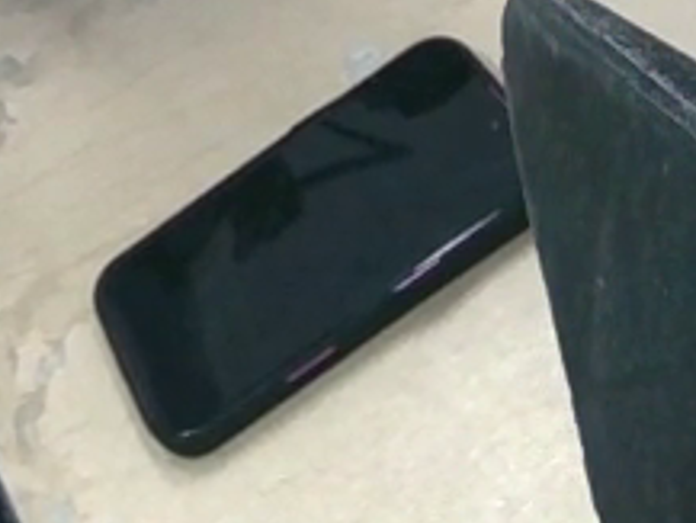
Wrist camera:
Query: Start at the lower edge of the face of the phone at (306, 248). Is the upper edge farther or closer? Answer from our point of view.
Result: Farther
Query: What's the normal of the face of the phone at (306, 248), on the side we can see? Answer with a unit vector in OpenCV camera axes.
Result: x=-0.35, y=-0.42, z=-0.84
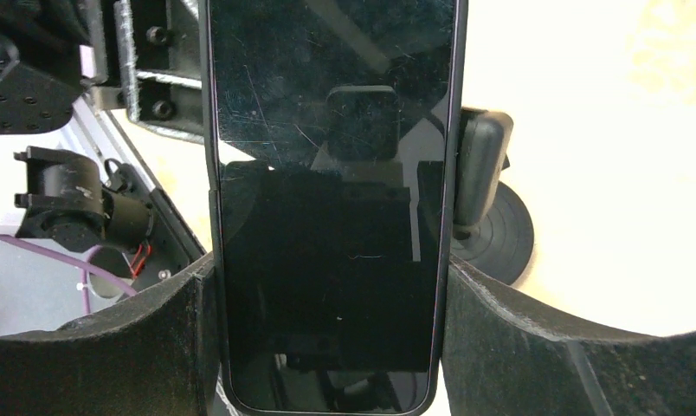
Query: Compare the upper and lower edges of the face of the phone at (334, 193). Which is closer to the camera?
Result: Upper
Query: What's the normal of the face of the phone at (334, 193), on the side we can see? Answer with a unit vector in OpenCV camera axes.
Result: x=0.00, y=0.23, z=-0.97
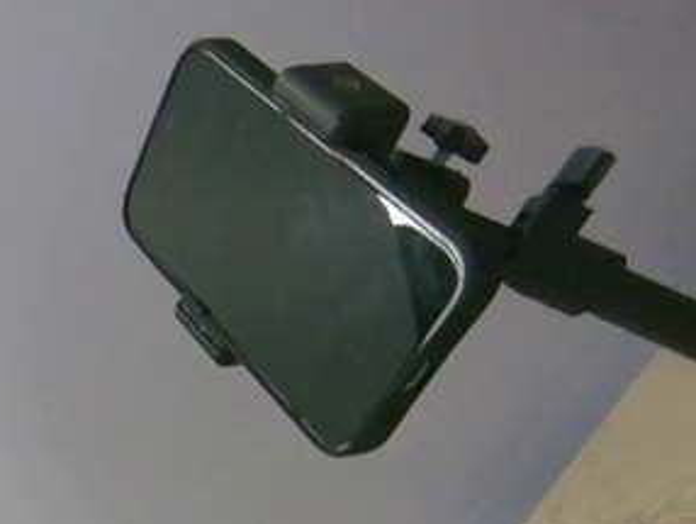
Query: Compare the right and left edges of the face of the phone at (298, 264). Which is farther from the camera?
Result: Left
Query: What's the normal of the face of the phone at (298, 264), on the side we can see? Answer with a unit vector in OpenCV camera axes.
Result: x=-0.72, y=0.02, z=-0.69
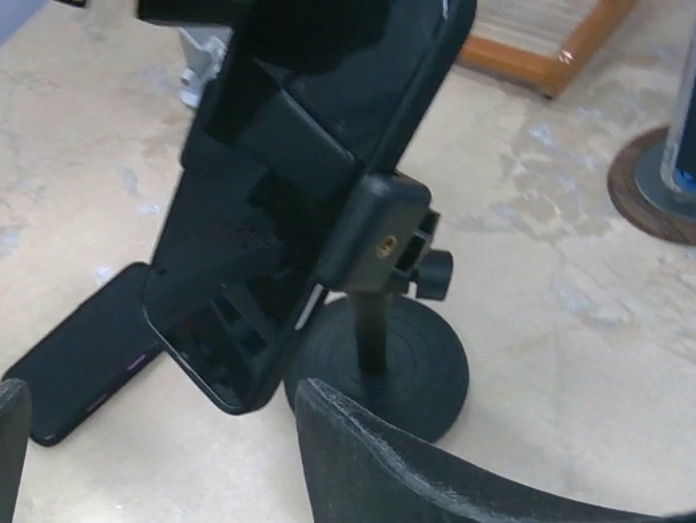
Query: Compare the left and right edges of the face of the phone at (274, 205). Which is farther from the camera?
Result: Left
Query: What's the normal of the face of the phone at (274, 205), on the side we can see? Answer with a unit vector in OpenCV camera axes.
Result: x=-0.50, y=-0.03, z=-0.86
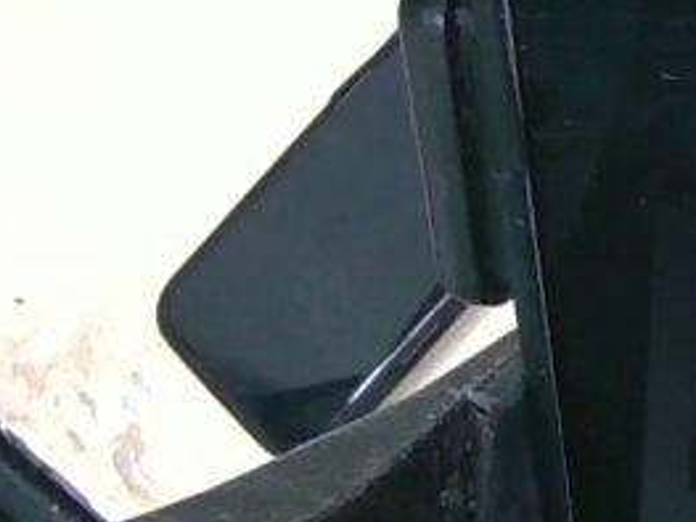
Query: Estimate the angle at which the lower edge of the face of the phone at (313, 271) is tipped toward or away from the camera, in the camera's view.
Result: 7° toward
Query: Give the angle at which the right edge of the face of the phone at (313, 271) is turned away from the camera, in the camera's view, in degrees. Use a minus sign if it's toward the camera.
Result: -32
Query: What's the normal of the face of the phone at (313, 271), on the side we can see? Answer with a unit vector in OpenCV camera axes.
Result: x=-0.51, y=-0.11, z=-0.85
